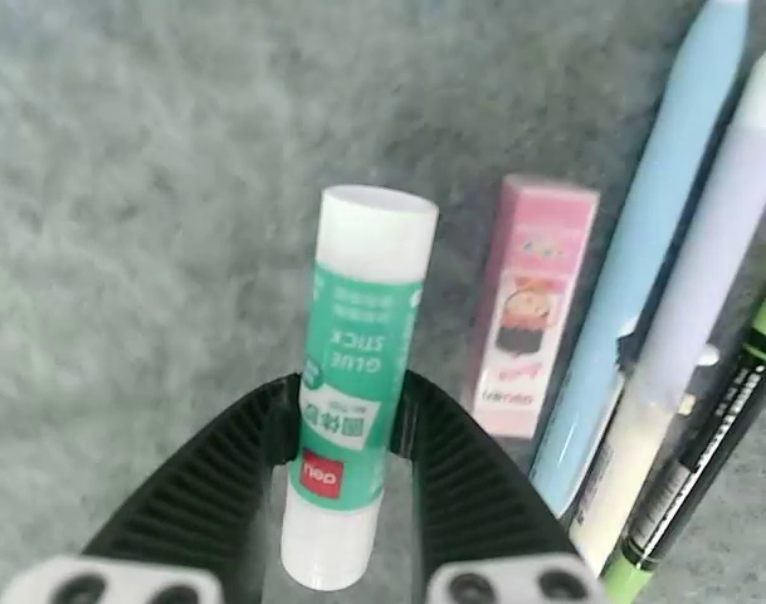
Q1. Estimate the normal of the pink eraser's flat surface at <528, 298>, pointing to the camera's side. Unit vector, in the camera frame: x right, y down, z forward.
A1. (-0.03, 0.38, -0.93)

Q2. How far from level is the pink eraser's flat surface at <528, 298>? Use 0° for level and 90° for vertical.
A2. 0 degrees.

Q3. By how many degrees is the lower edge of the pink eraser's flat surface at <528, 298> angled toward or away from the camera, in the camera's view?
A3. 22 degrees away.

